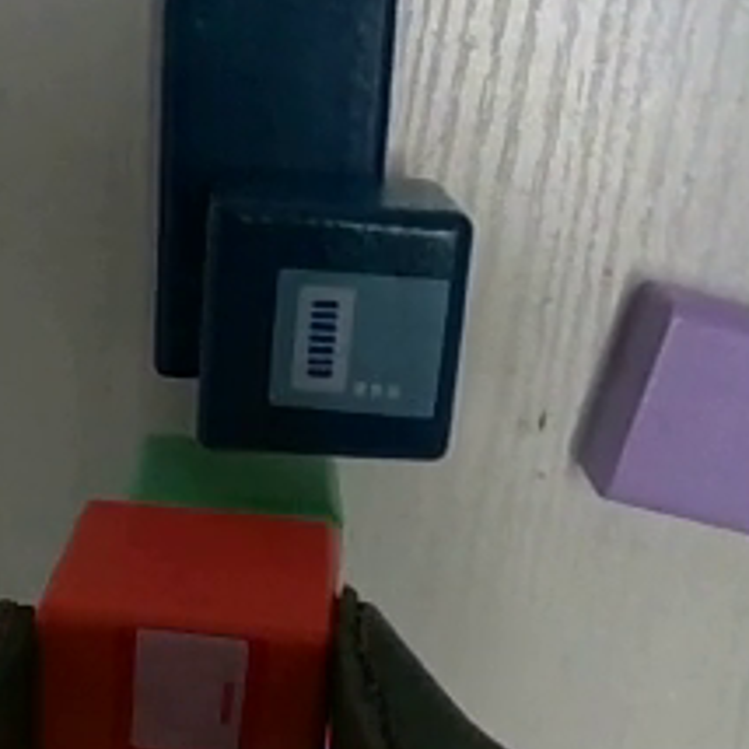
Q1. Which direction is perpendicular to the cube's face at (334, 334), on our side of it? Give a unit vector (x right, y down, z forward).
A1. x=0.09, y=0.26, z=-0.96

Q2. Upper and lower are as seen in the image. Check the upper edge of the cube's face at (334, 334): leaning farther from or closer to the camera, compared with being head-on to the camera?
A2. closer

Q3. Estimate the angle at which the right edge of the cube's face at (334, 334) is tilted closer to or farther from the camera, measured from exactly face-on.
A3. farther by 4 degrees

